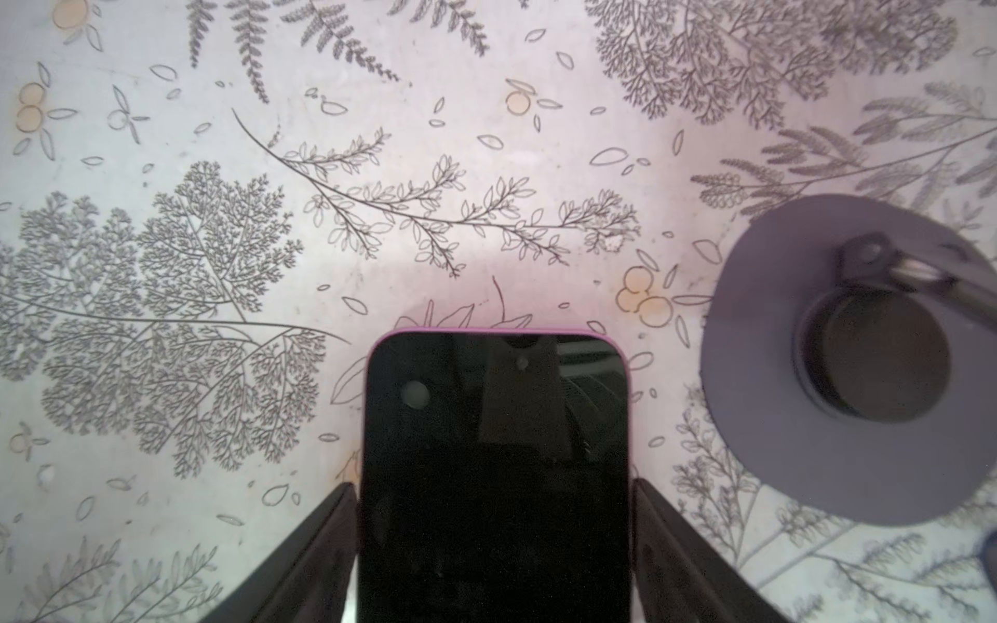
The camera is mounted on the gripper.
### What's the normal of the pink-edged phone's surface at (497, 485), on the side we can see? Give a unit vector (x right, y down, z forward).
[-0.02, -0.06, -1.00]

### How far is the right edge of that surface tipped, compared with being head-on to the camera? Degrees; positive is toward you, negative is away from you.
1

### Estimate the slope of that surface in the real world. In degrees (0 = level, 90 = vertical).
1°.

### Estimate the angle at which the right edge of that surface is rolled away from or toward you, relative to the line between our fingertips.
Toward me by 3°.

